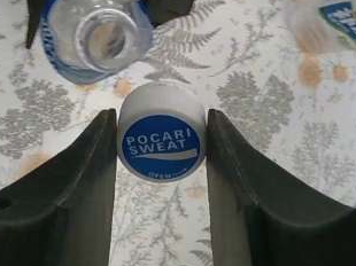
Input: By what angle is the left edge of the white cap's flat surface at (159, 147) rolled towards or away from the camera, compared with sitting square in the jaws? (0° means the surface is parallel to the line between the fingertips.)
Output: 1 degree towards the camera
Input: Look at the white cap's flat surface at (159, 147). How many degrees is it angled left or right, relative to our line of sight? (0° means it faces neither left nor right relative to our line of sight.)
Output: 0 degrees
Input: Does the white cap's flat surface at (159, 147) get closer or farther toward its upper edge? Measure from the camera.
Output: closer
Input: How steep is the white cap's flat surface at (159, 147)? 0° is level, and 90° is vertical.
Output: 27 degrees
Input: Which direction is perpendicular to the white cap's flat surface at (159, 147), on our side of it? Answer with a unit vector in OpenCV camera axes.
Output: x=0.03, y=0.51, z=-0.86
